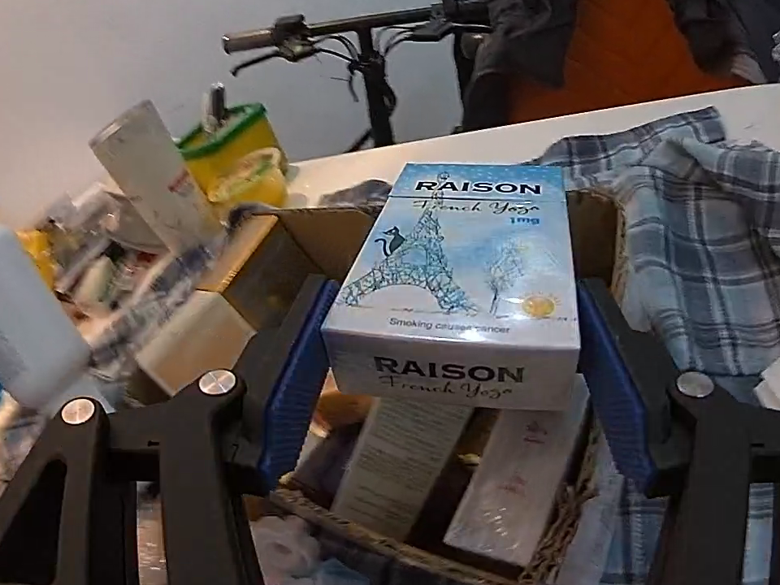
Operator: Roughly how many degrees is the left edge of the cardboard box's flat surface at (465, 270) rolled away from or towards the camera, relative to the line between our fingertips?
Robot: 0 degrees
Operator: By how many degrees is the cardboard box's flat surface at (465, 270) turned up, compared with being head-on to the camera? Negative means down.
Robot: 48
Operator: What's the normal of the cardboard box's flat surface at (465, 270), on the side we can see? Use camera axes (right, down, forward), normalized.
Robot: x=-0.06, y=-0.72, z=-0.70
